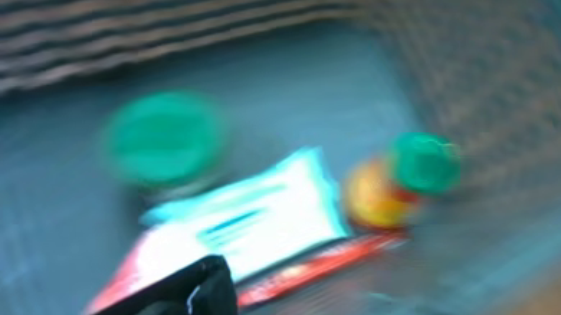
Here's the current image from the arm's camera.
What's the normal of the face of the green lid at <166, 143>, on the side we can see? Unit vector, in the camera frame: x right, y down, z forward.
(0.02, -0.23, -0.97)

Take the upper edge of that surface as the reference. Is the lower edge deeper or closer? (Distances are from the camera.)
closer

